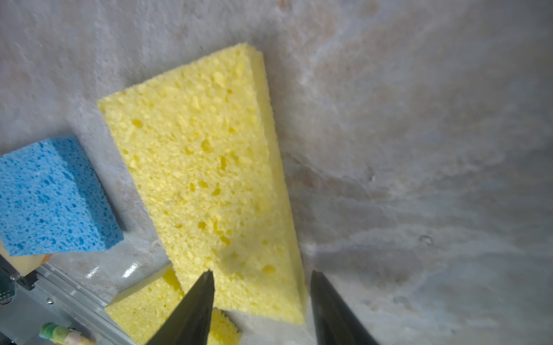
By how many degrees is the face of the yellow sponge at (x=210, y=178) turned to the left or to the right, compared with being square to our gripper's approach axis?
Left by 19°

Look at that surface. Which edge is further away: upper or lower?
Lower

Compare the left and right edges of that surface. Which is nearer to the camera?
Right

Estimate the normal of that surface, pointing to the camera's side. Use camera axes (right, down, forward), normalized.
x=-0.26, y=0.39, z=-0.88

